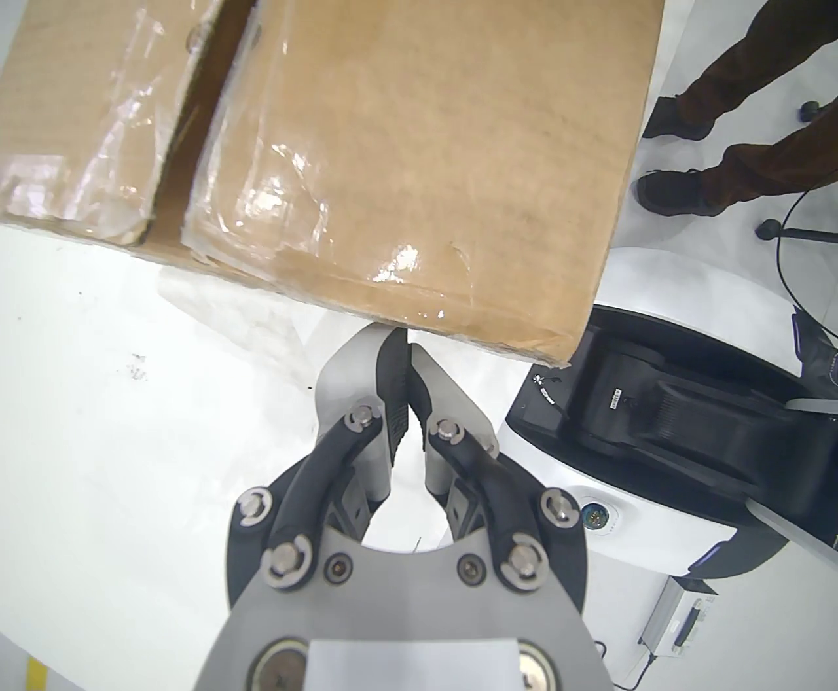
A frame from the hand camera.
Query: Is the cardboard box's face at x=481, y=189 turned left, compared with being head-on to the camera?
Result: no
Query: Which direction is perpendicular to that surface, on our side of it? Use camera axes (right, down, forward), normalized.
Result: (0.14, 0.09, -0.99)
